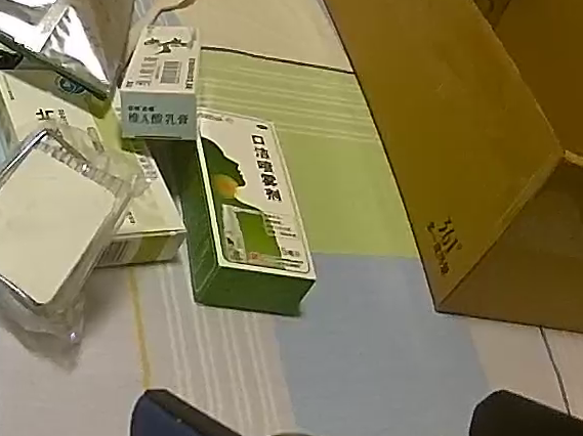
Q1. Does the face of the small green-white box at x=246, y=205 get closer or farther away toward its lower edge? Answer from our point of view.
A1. Closer

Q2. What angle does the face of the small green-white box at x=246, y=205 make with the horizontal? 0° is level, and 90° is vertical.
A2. 2 deg

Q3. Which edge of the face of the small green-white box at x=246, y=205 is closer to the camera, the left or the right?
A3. The left edge

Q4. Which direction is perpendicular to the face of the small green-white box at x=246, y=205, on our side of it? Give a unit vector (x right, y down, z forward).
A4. (0.44, -0.64, -0.63)

